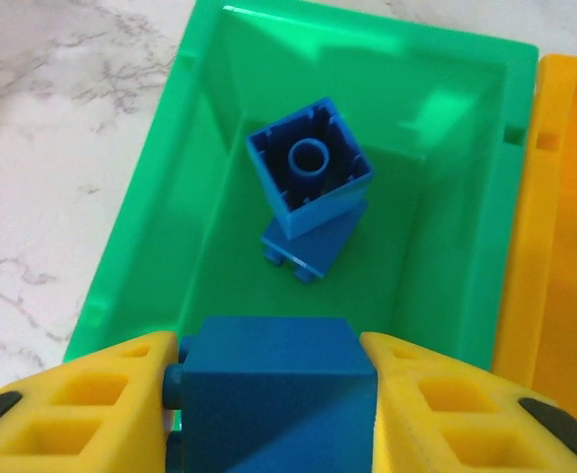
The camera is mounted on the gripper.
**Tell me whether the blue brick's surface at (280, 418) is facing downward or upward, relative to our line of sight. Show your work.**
Normal (right, down, forward): x=0.07, y=0.12, z=-0.99
Result: downward

